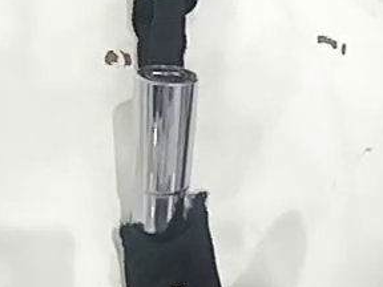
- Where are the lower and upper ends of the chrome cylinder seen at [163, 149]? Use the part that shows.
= [162, 233] and [165, 66]
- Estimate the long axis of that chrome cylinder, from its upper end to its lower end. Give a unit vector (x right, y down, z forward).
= [-0.03, 0.96, 0.27]
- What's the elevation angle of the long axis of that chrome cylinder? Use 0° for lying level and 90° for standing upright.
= 28°
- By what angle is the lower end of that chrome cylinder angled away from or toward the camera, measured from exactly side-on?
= 16° away
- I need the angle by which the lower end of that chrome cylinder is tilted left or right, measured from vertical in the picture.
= 1° left
